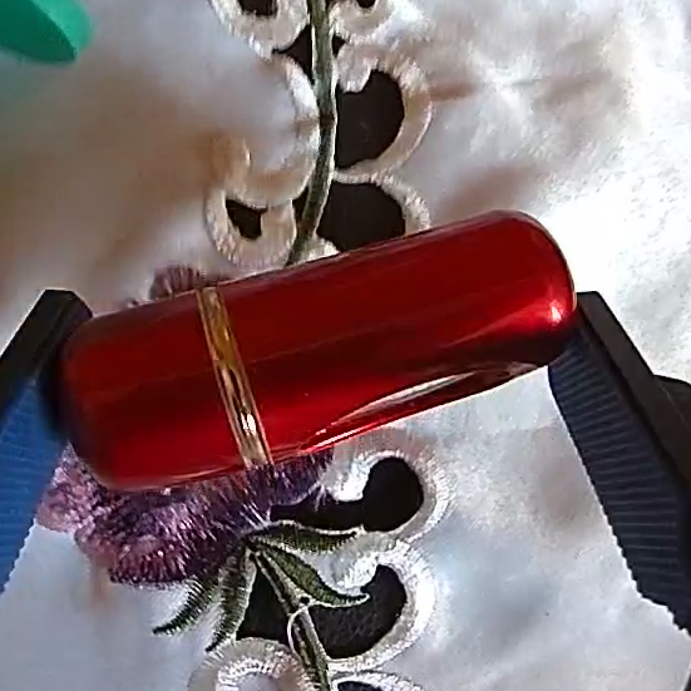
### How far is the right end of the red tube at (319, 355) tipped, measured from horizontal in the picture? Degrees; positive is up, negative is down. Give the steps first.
Ends: right (565, 262); left (67, 429)
Result: 19

